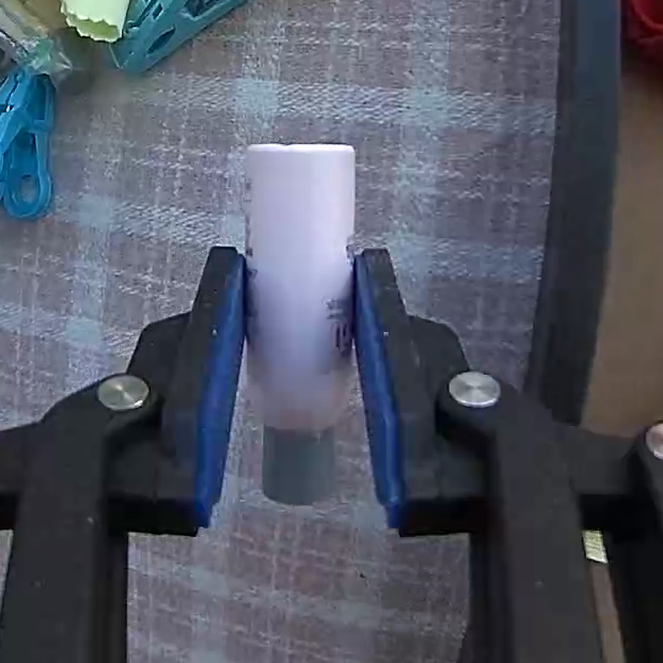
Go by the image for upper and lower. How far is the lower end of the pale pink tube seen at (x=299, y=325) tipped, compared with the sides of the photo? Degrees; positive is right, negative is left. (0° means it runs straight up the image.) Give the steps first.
Ends: lower (x=299, y=505); upper (x=298, y=143)
Result: 0

